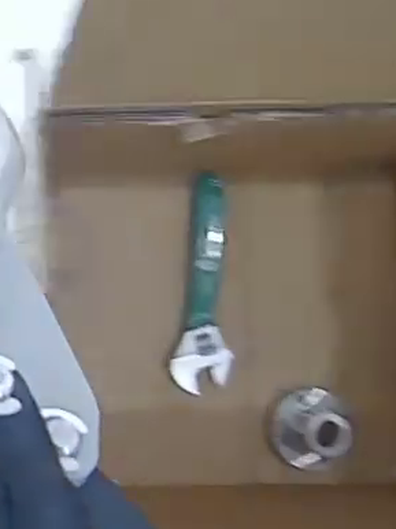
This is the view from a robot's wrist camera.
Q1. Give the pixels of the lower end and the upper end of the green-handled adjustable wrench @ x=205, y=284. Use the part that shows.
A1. x=198, y=396 and x=210, y=173

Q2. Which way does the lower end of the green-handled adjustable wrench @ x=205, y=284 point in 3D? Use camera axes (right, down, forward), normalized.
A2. (-0.05, 1.00, -0.04)

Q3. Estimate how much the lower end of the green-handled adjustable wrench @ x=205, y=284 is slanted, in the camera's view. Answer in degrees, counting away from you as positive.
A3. -1

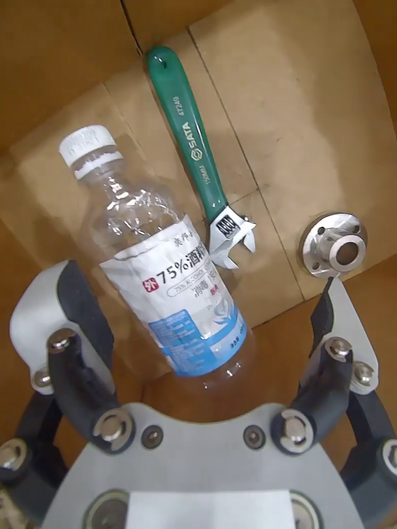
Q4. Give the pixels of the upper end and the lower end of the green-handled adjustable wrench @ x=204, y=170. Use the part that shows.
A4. x=155, y=47 and x=240, y=266

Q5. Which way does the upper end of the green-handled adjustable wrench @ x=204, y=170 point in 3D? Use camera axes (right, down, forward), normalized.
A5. (-0.39, -0.85, -0.34)

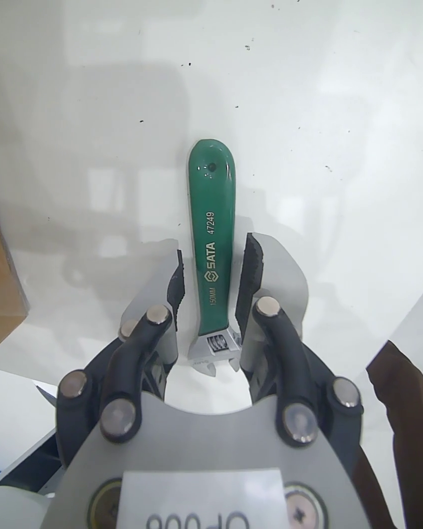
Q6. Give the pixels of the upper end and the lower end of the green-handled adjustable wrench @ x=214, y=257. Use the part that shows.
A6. x=212, y=139 and x=216, y=375

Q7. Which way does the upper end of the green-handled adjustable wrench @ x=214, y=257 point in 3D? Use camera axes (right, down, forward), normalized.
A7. (-0.02, -0.86, -0.51)

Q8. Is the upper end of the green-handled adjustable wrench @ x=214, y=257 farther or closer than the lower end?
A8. closer

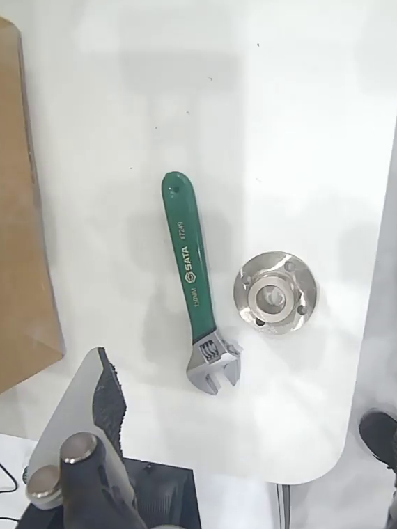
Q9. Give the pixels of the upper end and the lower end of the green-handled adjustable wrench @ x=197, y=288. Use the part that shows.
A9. x=173, y=172 and x=218, y=393

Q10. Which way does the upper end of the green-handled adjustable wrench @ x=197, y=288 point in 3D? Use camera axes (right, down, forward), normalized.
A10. (-0.17, -0.98, -0.07)

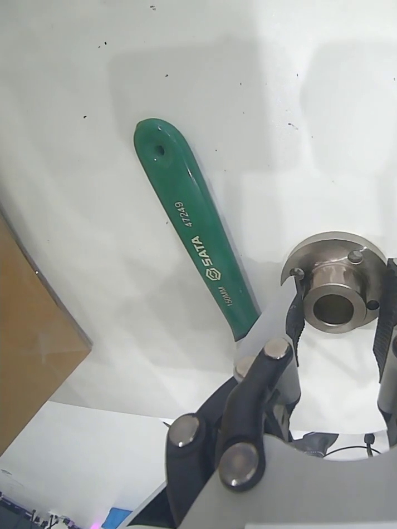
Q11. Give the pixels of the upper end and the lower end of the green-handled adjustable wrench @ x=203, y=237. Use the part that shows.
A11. x=148, y=118 and x=251, y=333

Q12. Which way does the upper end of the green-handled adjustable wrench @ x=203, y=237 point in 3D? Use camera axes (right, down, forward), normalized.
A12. (-0.39, -0.85, -0.36)

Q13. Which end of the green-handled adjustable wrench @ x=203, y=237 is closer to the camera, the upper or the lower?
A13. upper

